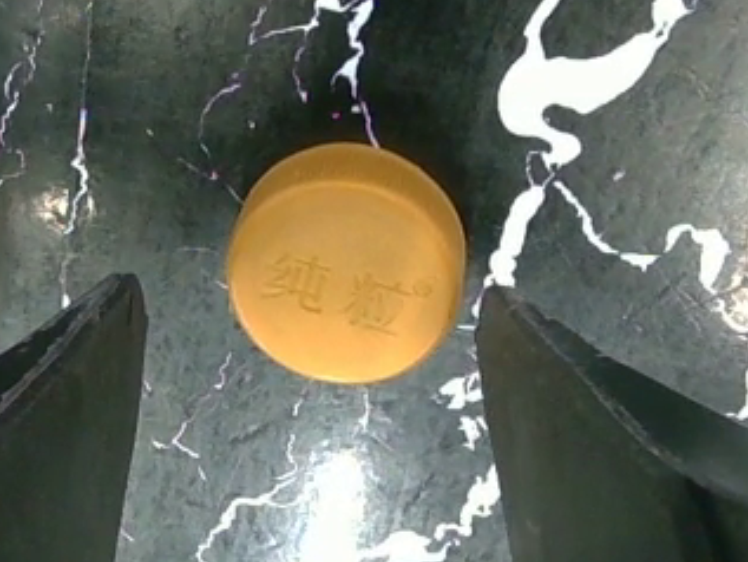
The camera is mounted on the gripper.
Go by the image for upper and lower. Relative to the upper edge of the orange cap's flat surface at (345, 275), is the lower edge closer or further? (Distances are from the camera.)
Further
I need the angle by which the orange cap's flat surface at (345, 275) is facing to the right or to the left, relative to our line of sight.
Left by 7 degrees
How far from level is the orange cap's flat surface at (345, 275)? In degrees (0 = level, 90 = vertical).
6 degrees
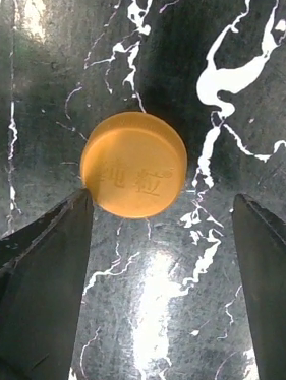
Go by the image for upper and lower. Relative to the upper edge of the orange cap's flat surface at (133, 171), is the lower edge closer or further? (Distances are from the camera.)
Further
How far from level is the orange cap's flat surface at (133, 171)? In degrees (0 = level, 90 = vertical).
2 degrees
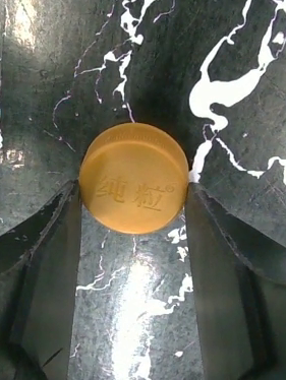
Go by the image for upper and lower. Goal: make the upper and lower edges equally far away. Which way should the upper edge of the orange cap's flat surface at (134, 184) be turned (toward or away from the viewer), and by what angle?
Turn it away from the viewer by 27 degrees
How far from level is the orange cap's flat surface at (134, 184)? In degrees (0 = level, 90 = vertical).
4 degrees
